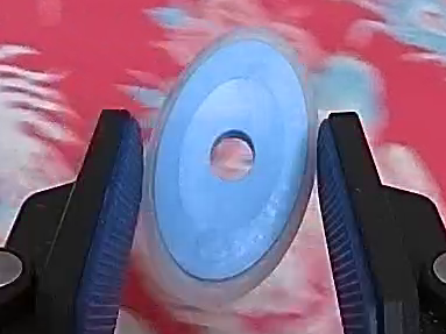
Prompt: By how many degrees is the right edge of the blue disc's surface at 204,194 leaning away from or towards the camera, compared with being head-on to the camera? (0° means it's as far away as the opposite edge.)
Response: Towards by 8 degrees.

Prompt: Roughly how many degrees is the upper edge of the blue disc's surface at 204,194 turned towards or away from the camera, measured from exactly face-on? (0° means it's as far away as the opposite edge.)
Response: Away by 18 degrees.

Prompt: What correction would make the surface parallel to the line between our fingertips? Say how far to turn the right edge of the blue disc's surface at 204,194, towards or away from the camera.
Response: Turn it away from the camera by 6 degrees.

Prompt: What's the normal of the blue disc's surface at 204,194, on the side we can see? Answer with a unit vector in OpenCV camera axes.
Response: x=-0.11, y=-0.34, z=-0.93

